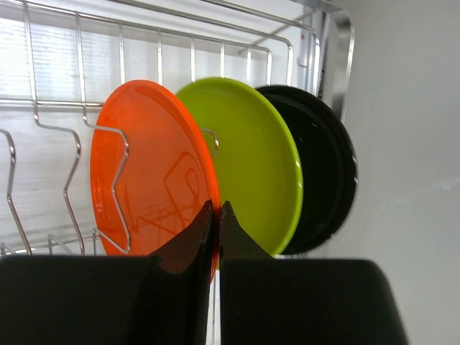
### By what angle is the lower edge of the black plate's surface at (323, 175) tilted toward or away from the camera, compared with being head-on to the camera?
8 deg away from the camera

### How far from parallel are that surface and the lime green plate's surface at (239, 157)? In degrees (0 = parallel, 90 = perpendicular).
9 deg

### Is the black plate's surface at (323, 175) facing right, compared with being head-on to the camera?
No

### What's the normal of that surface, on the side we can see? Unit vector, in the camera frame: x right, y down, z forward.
x=-0.66, y=0.13, z=-0.74

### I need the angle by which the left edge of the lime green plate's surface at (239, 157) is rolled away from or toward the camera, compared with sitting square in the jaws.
32 deg away from the camera

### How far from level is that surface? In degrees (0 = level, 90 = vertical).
64 deg

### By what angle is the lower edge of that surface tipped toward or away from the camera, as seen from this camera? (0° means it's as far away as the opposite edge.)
7 deg away from the camera

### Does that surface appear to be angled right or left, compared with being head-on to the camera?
Left

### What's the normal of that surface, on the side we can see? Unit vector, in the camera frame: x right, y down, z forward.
x=-0.53, y=0.14, z=-0.83

